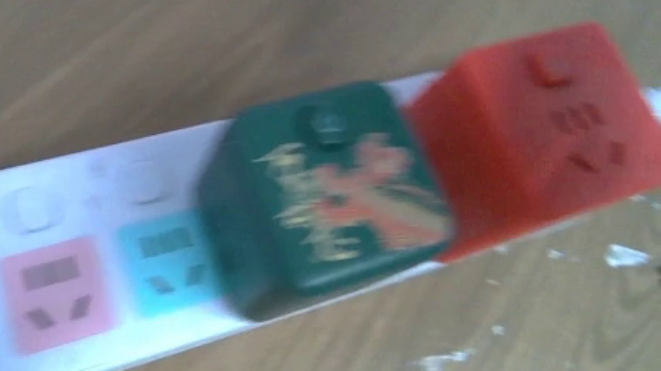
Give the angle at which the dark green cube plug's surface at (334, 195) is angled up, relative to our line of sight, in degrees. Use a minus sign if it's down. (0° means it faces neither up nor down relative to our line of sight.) 21
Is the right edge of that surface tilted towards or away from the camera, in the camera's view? Away from the camera.
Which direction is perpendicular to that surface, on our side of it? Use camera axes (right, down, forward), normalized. x=0.38, y=-0.35, z=-0.86
